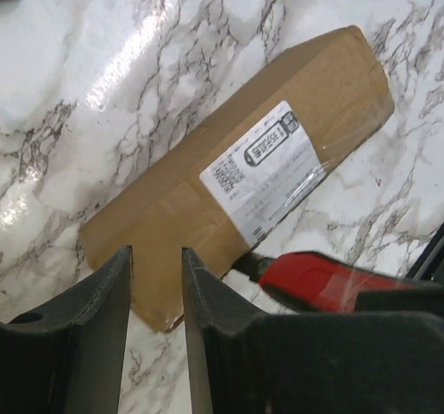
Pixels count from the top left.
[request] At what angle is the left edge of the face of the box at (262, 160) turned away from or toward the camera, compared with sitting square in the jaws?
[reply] Toward the camera by 17°
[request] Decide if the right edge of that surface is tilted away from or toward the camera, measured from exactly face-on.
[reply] Away from the camera
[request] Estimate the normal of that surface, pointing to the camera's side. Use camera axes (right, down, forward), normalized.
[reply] [0.43, 0.13, -0.89]
